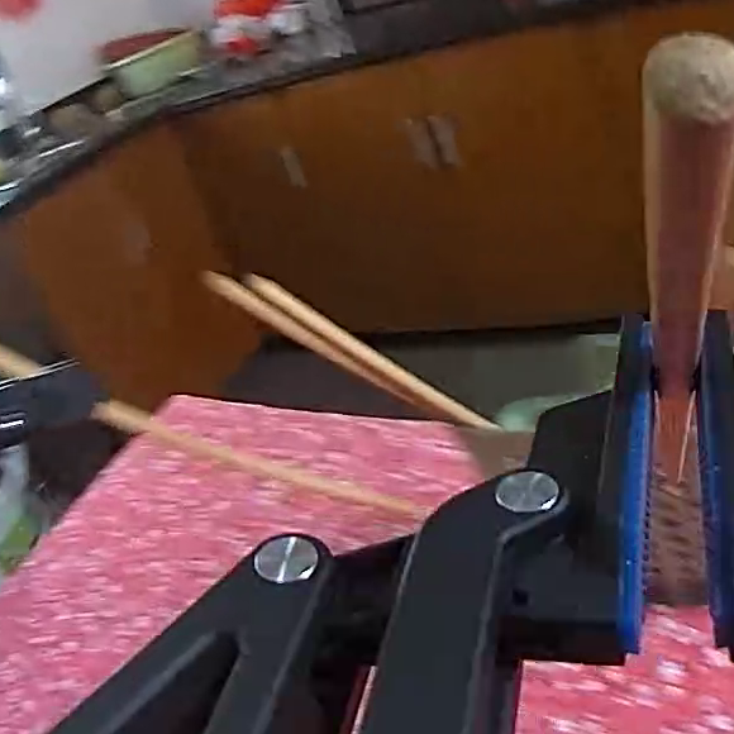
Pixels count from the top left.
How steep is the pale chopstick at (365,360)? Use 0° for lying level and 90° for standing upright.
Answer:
61°
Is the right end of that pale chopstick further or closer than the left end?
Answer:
further
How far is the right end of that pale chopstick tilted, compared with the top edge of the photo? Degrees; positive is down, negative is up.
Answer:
33
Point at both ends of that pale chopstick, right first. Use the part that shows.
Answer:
(490,436) and (246,276)
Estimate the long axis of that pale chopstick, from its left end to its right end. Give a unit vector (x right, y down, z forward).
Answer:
x=0.73, y=0.46, z=0.50
